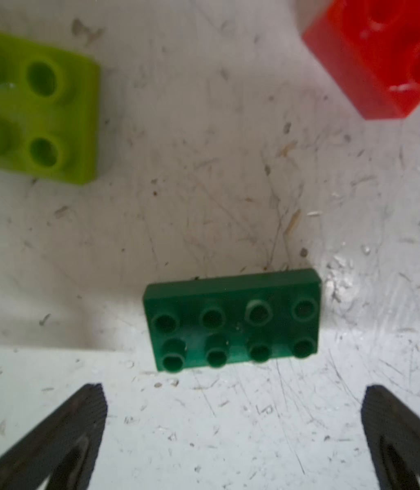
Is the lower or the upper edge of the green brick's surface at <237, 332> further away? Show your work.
Normal (right, down, forward): x=-0.03, y=0.35, z=-0.94
Result: lower
